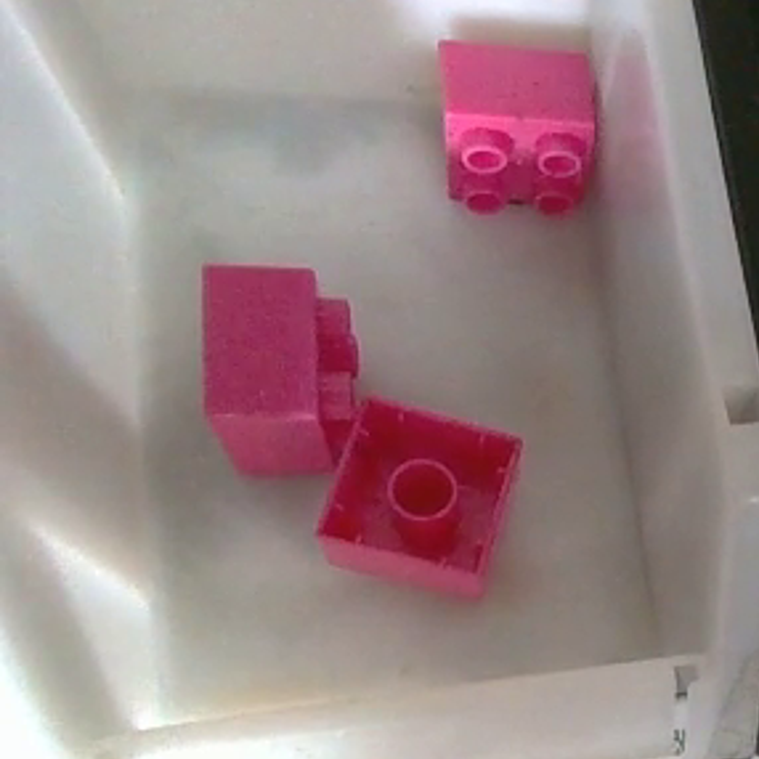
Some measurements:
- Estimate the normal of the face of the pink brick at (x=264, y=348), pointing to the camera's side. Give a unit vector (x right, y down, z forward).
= [-0.06, -0.38, -0.92]
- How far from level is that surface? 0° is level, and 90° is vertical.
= 1°
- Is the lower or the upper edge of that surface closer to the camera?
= lower
